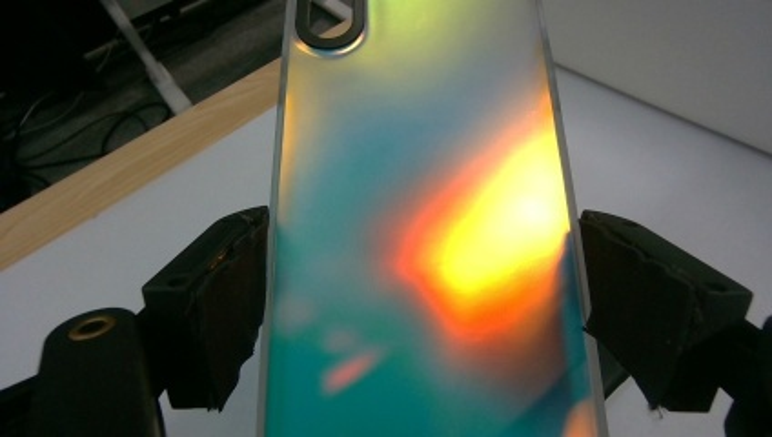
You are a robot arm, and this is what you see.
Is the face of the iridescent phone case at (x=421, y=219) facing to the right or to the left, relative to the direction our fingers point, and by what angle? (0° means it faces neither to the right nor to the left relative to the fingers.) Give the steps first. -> Normal (right, down, forward): x=0.00, y=-0.23, z=-0.97
Fingers: x=0.00, y=-0.30, z=0.95
Result: 0°
